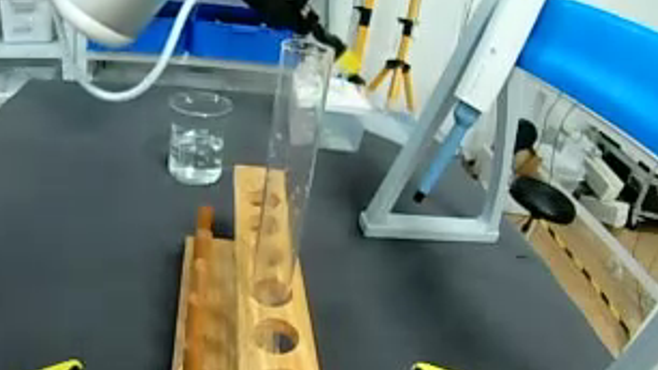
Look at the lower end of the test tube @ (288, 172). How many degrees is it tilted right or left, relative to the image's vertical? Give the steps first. Ends: lower (266, 305); upper (308, 39)
Result: Left by 9 degrees
